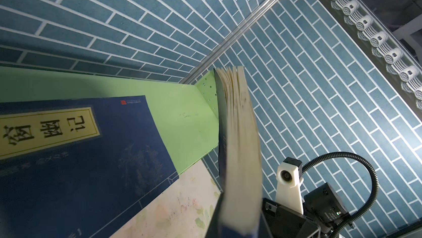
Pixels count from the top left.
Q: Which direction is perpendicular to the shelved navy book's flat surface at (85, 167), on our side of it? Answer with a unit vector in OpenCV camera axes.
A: [0.80, -0.35, -0.48]
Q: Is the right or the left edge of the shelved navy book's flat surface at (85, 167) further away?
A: Right.
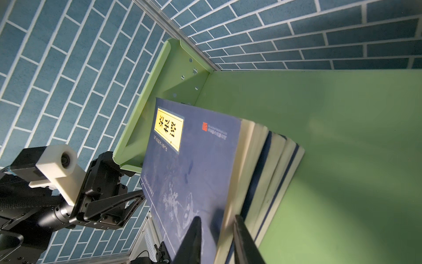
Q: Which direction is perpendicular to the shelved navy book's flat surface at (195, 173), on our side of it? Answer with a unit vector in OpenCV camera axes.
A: [-0.79, -0.16, -0.59]
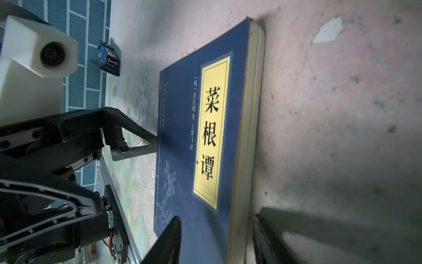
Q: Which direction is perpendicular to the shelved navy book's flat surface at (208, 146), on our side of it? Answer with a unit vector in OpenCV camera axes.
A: [-0.75, -0.06, -0.66]
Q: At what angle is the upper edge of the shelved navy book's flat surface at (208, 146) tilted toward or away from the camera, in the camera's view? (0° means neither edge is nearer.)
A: 0°.
